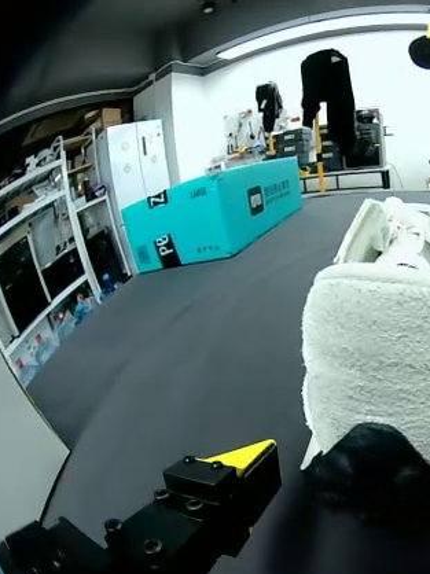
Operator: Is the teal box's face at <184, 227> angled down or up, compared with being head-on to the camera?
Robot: Down.
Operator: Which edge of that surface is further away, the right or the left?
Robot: The left edge.
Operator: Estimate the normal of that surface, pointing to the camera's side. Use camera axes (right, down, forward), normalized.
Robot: x=-0.51, y=0.46, z=-0.72
